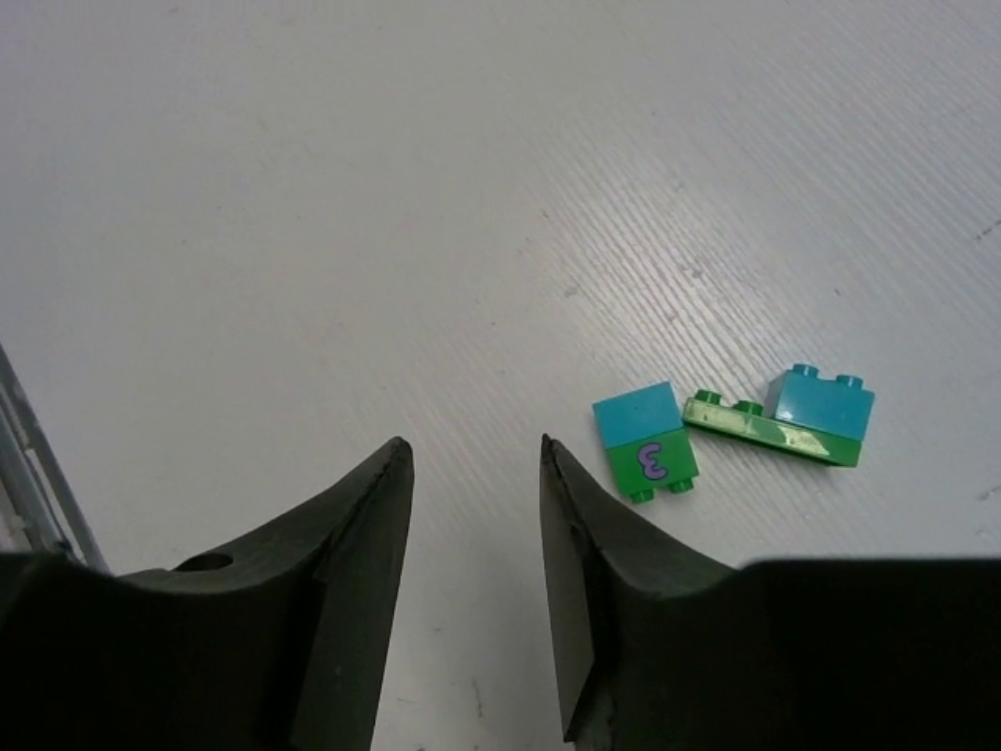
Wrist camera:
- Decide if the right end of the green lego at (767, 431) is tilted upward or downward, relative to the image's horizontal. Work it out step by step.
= Ends: right (859, 458); left (684, 406)
Result: downward
